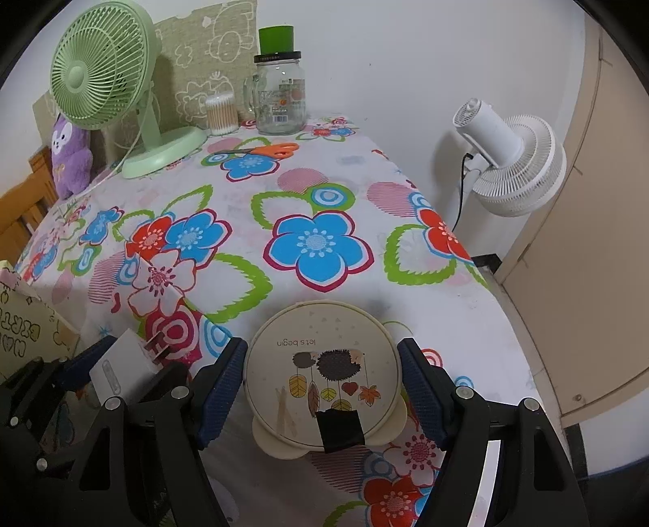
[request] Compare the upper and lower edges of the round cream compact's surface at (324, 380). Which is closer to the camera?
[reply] lower
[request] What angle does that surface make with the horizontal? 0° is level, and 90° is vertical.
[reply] 3°
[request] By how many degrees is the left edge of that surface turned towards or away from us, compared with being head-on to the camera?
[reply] 0°
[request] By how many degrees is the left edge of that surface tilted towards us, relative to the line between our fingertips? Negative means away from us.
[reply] -1
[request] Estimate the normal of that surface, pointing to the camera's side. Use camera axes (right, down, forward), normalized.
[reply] x=-0.01, y=-0.63, z=-0.78
